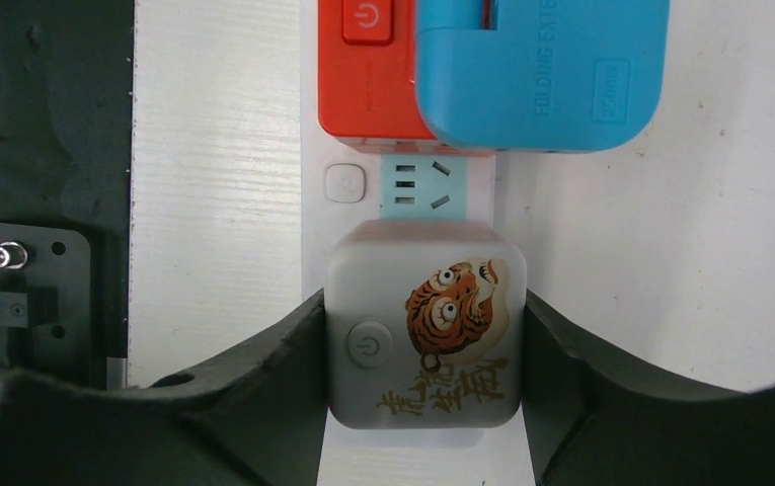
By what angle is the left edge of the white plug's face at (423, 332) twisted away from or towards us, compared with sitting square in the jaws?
0 deg
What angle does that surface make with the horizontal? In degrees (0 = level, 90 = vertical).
4 deg
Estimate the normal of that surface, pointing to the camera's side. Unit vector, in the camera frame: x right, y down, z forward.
x=-0.10, y=0.05, z=-0.99
